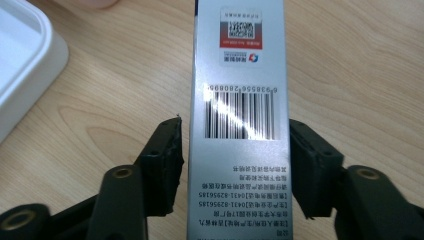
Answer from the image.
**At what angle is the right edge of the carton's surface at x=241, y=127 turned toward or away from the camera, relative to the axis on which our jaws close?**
0 degrees

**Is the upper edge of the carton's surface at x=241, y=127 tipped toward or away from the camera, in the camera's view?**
away from the camera

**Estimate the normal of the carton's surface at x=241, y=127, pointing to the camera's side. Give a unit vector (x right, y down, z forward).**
(0.00, -0.21, -0.98)

